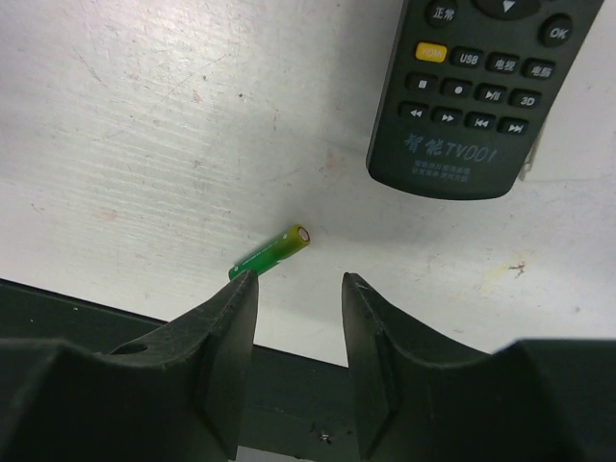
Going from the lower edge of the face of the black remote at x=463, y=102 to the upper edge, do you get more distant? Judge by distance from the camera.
No.
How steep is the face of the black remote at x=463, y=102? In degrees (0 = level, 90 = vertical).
3 degrees.
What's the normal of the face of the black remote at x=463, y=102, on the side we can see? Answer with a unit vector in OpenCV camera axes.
(-0.06, 0.57, -0.82)
